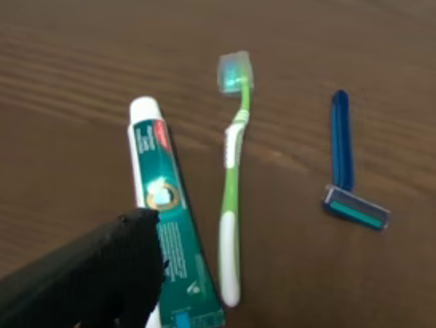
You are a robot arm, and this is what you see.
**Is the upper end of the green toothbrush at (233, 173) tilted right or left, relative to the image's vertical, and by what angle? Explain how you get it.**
Ends: upper (241, 51); lower (225, 307)
Result: 4 deg right

